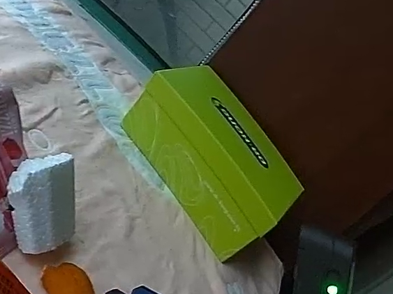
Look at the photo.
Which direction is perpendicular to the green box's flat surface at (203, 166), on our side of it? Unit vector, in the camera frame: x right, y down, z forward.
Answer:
(-0.44, 0.18, -0.88)
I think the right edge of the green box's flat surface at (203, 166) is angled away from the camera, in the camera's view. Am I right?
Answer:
No
